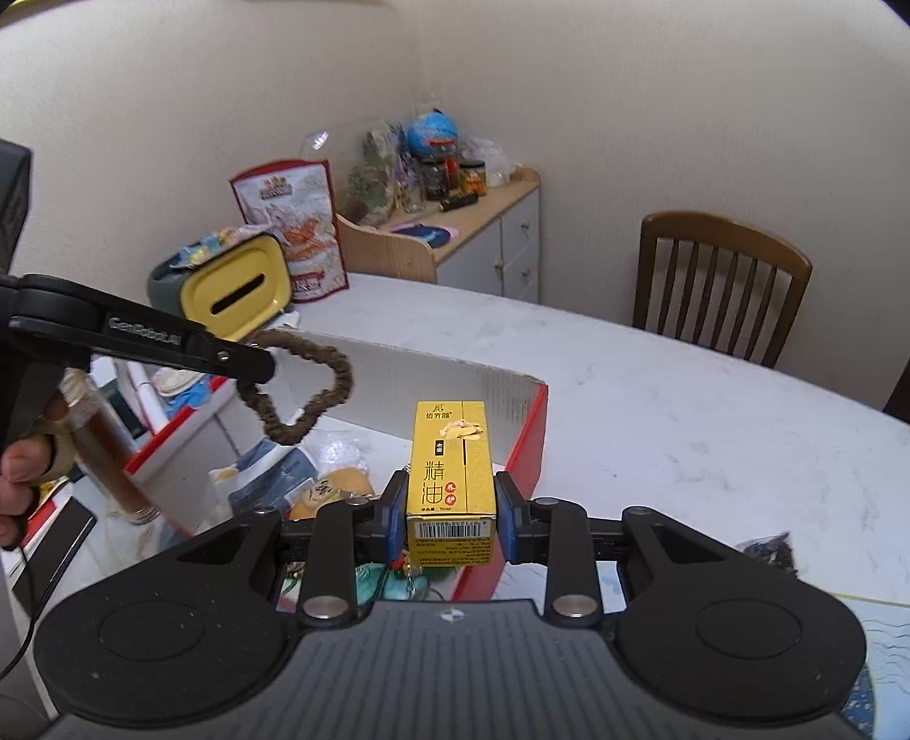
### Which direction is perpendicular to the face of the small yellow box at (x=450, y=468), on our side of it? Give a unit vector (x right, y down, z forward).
x=-0.03, y=-0.86, z=-0.50

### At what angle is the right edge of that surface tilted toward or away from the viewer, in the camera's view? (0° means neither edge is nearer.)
3 degrees toward.

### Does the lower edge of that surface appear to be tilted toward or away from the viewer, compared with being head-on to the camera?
Toward.

